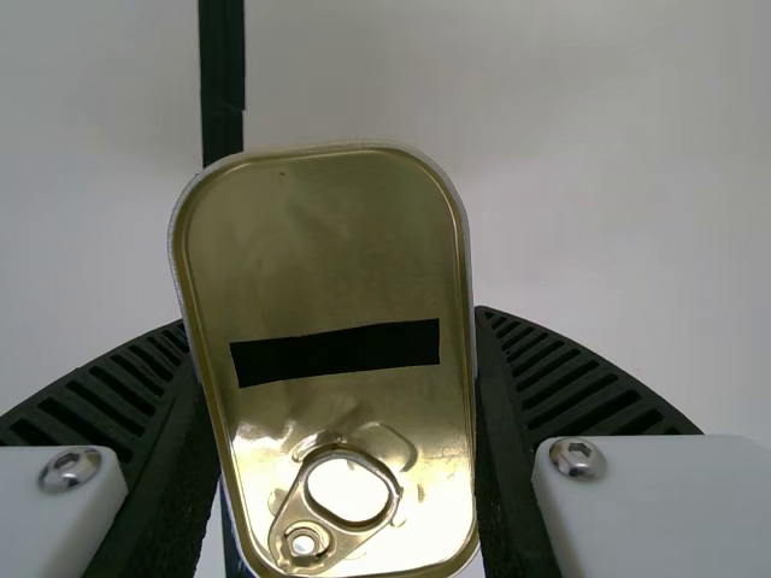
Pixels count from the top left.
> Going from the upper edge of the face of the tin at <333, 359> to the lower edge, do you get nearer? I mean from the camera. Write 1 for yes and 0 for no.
0
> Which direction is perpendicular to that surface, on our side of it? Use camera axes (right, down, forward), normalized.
[0.05, 0.14, -0.99]
